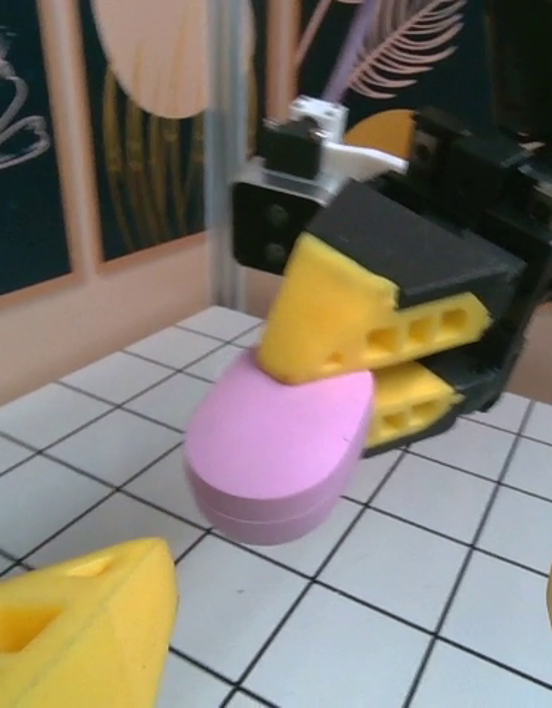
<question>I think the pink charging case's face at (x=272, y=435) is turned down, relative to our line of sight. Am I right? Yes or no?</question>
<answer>no</answer>
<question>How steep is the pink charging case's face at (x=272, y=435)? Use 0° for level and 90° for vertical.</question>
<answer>19 degrees</answer>
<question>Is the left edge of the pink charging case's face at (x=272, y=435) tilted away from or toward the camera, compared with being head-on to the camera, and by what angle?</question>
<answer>5 degrees away from the camera</answer>
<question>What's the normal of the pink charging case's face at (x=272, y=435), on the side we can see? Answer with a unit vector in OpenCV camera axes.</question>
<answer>x=-0.07, y=-0.71, z=-0.70</answer>
